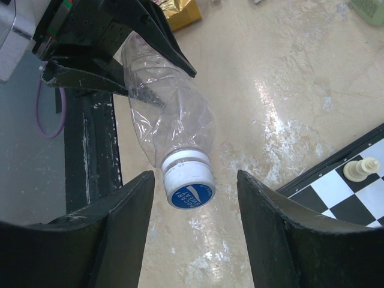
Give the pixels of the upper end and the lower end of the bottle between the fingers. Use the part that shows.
(x=134, y=31) and (x=201, y=205)
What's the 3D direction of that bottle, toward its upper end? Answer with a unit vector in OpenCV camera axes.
x=-0.33, y=-0.76, z=0.56
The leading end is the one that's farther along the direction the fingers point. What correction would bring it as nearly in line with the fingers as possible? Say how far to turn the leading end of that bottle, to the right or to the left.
Turn it to the right by 20°
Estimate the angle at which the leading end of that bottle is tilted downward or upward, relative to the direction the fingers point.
Upward by 4°
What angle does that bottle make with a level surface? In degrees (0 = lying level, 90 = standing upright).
14°
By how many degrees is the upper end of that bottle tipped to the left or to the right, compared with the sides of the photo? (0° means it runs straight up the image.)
To the left by 21°
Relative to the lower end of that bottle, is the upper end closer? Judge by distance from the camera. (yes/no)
No
